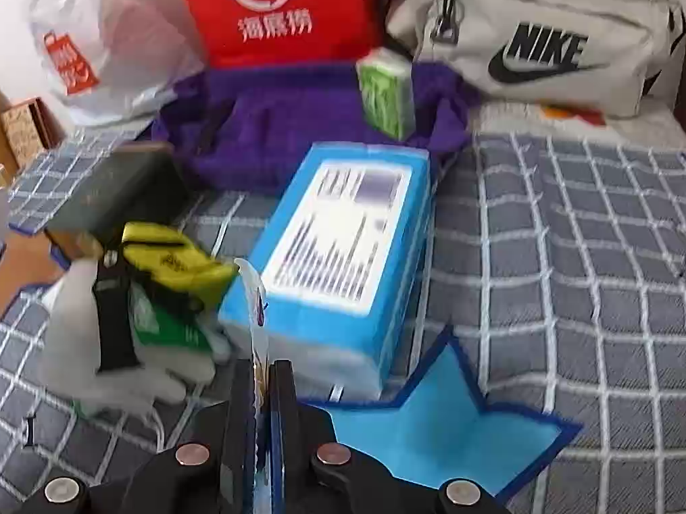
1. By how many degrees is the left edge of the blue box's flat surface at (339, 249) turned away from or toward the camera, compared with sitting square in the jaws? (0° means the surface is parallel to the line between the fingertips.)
15 deg away from the camera
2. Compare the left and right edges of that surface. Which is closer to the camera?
the right edge
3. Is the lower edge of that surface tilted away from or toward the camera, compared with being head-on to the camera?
toward the camera
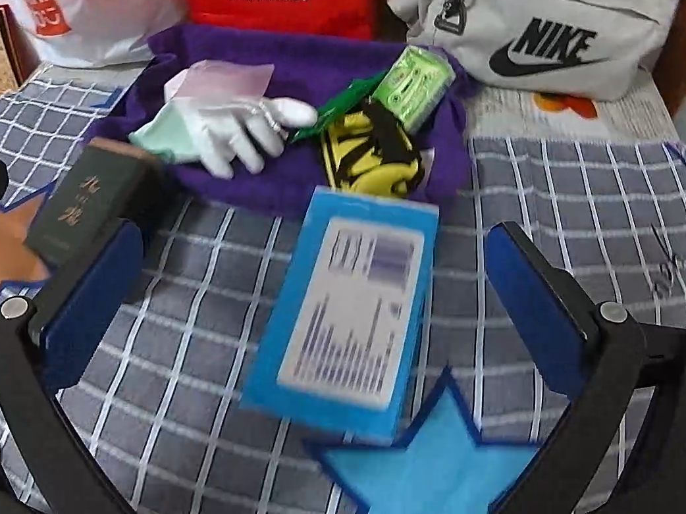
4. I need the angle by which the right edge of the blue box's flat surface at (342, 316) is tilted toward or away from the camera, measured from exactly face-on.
1 deg toward the camera
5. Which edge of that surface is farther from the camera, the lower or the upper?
the upper edge
